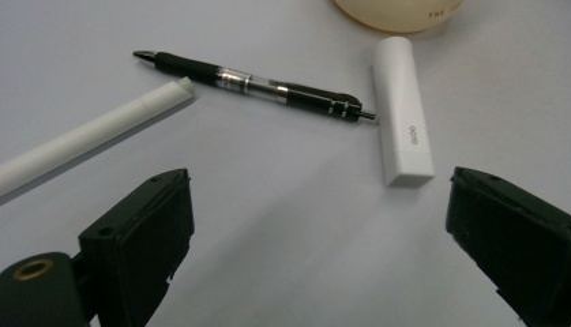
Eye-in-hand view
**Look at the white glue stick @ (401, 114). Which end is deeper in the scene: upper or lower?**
Upper.

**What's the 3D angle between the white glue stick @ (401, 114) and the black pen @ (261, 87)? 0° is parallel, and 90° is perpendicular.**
77 degrees.

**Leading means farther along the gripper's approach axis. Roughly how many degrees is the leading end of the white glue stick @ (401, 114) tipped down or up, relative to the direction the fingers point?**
49 degrees up.

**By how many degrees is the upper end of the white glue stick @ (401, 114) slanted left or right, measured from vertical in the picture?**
8 degrees left.

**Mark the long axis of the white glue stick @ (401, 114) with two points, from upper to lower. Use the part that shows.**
(389, 37) and (411, 187)

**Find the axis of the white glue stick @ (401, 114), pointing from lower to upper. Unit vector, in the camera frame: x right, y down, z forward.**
x=0.03, y=-0.92, z=0.40

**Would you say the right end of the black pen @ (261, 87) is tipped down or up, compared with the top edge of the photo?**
Down.

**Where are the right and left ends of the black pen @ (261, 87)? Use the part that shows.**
(376, 115) and (133, 56)

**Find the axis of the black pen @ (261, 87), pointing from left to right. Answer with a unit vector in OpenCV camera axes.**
x=0.97, y=0.25, z=-0.06

